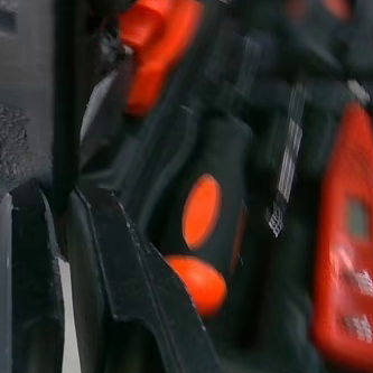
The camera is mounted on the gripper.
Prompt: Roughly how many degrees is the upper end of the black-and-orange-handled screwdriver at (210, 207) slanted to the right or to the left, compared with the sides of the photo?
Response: 12° right

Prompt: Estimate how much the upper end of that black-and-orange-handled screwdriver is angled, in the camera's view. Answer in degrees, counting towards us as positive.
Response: -43

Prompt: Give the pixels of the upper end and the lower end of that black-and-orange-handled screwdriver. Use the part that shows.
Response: (231, 101) and (187, 312)

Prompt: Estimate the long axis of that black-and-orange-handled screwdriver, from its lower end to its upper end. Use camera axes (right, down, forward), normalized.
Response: [0.18, -0.71, 0.68]

